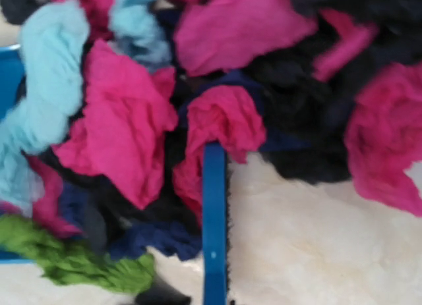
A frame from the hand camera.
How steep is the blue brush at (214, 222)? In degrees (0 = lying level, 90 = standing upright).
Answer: 1°.
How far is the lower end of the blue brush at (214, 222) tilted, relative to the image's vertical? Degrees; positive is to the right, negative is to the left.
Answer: 1
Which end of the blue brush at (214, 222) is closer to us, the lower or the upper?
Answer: Upper.
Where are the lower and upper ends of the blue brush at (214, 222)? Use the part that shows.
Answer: (215, 304) and (214, 142)
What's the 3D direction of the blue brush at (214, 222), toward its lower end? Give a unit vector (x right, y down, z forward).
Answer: x=0.01, y=0.99, z=0.16
